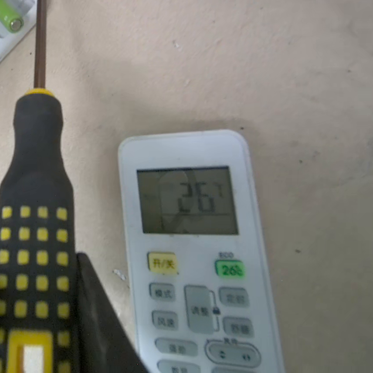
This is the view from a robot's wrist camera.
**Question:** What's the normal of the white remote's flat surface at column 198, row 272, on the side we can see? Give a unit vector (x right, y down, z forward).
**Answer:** x=0.12, y=0.03, z=-0.99

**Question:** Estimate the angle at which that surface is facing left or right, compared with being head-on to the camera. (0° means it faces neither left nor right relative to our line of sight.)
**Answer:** 7 degrees right

